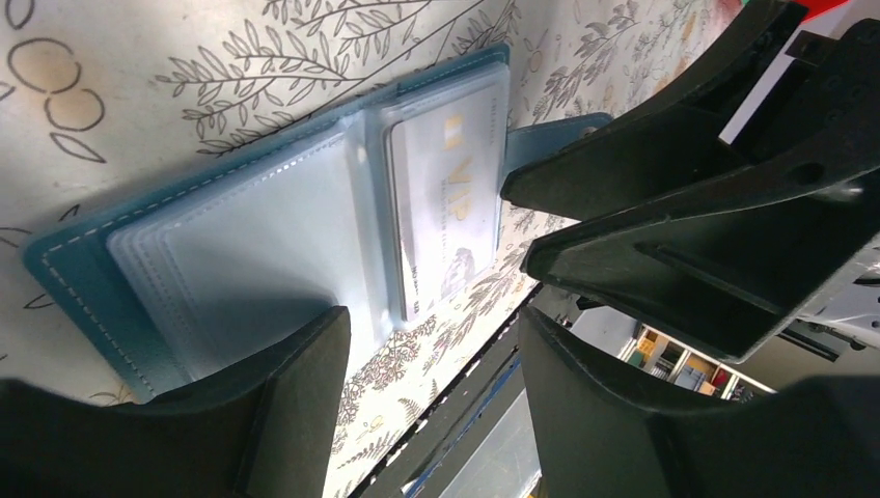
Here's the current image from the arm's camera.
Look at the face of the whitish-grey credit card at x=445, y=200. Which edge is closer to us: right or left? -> left
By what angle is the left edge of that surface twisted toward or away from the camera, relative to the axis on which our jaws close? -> toward by 48 degrees
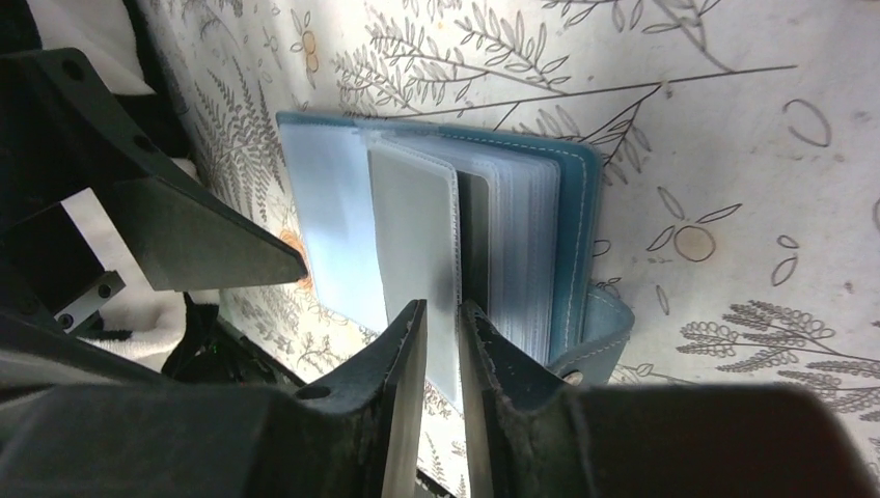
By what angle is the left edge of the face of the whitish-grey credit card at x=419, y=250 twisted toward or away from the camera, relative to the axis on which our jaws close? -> away by 51 degrees
